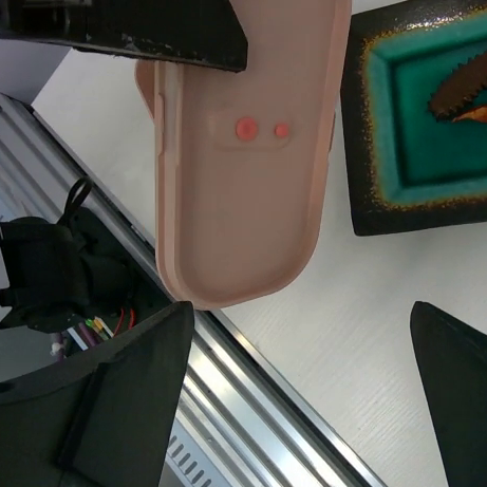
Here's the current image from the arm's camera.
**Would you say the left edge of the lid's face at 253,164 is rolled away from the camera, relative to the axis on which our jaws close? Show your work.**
Normal (right, down, forward): [0.59, 0.32, -0.74]
Line between the fingertips: [0.99, -0.01, -0.15]
Result: No.

